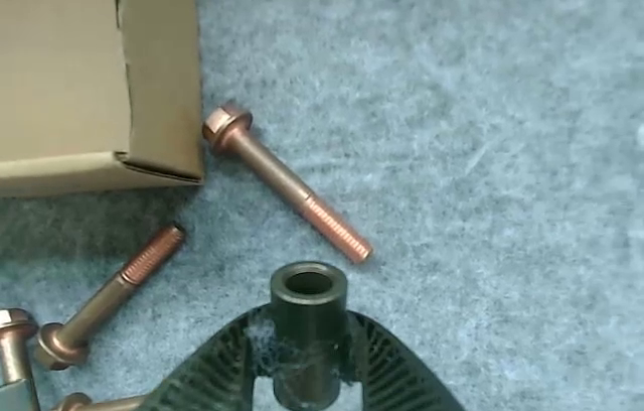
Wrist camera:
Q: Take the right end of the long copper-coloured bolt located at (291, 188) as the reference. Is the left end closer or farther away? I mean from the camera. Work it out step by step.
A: Ends: left (211, 114); right (367, 258)
Axis, right to left (right, down, forward): [-0.73, -0.67, 0.09]
Result: Farther away
